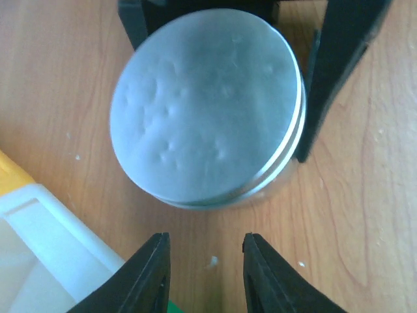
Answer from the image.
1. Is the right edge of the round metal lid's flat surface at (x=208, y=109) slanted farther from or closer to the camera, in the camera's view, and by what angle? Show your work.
Normal (right, down, forward): (-0.34, -0.24, -0.91)
Result: closer to the camera by 22 degrees
